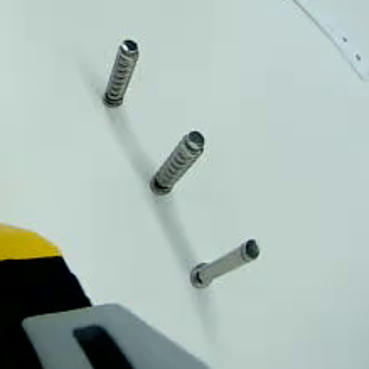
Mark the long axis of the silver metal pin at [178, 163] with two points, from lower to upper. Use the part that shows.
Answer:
[155, 192] and [200, 133]
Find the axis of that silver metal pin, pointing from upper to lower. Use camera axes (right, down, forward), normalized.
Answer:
(-0.41, 0.42, 0.81)
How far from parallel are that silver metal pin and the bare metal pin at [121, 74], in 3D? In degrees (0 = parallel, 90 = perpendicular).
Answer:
1 deg
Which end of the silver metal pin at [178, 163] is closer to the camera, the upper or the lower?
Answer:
Upper
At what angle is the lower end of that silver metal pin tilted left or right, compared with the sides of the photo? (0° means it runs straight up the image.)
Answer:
Left by 38 deg
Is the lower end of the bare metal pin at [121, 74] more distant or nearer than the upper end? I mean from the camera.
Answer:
More distant
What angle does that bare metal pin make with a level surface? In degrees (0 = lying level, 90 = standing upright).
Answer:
89 deg
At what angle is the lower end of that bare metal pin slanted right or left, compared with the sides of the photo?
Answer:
Left by 18 deg
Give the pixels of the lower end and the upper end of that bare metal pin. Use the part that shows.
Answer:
[110, 107] and [132, 41]
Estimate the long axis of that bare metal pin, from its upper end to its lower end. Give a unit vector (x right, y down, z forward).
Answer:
(-0.41, 0.42, 0.81)
